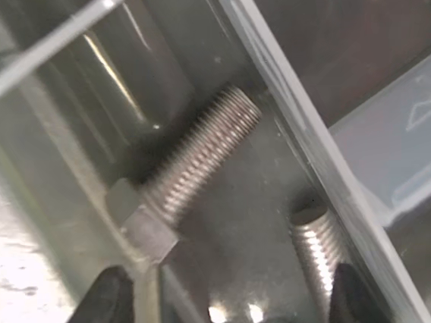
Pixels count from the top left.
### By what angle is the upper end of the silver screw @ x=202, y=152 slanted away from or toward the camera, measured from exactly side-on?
0 deg.

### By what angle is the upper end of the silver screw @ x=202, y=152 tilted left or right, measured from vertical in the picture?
37 deg right.

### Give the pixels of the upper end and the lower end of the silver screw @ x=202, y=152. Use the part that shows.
x=245, y=95 and x=155, y=214

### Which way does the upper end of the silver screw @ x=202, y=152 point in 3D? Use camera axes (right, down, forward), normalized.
(0.63, -0.77, 0.00)

